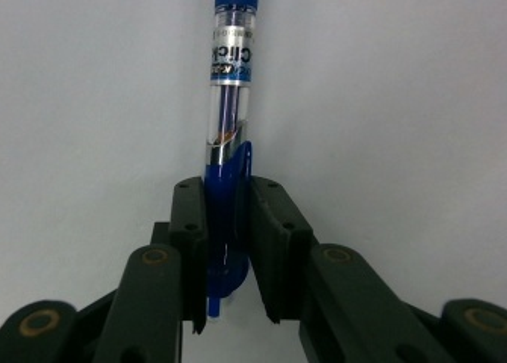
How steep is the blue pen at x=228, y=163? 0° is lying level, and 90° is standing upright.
4°
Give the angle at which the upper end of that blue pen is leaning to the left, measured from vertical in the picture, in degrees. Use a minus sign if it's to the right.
-1
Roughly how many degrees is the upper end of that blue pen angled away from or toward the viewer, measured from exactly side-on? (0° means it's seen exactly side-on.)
12° toward
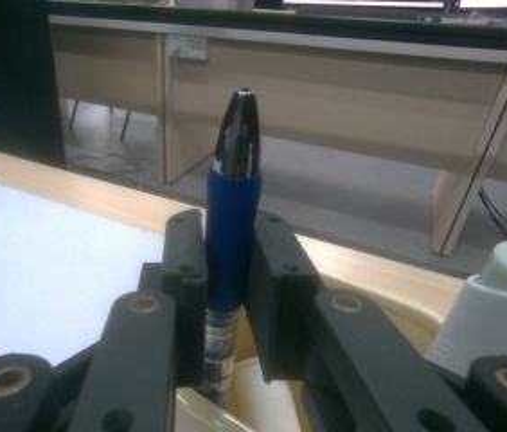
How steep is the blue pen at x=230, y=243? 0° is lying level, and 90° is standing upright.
80°
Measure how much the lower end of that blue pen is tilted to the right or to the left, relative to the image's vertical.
5° left
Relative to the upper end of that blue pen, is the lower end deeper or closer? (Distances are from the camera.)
deeper
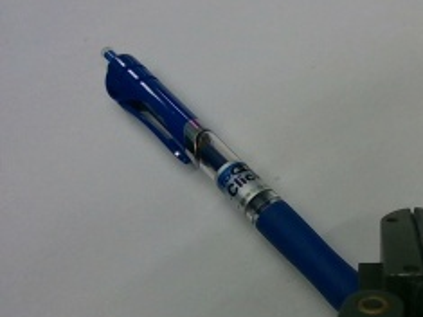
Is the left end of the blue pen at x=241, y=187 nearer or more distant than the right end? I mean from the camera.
more distant
